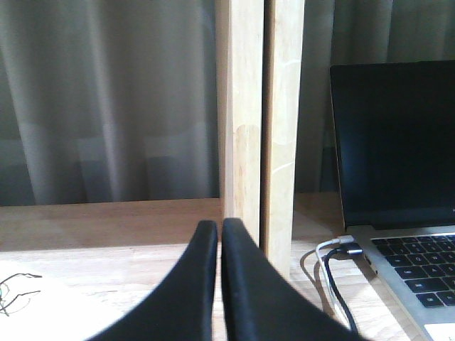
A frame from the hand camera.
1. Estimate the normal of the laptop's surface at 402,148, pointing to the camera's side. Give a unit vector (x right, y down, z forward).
[0.06, -0.06, -1.00]
